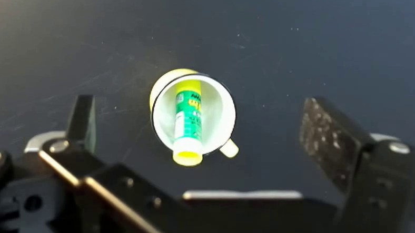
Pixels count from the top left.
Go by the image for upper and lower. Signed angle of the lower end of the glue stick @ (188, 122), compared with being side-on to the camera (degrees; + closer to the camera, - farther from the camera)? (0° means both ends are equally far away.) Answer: 37
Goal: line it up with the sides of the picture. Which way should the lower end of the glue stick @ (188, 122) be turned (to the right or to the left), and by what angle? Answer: 0°
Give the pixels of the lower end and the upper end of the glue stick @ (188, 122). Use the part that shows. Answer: (188, 166) and (188, 79)
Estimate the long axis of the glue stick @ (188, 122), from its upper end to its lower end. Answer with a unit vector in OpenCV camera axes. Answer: [0.02, 0.79, -0.61]
